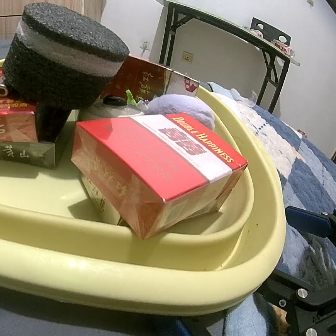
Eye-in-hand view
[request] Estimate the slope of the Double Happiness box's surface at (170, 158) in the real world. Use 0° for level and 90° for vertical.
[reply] 3°
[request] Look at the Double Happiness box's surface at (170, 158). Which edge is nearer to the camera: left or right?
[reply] the left edge
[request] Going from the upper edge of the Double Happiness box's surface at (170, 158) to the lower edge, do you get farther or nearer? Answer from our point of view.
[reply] nearer
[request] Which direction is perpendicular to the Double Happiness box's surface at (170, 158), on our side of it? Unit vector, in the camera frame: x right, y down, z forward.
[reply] (0.41, -0.75, -0.51)
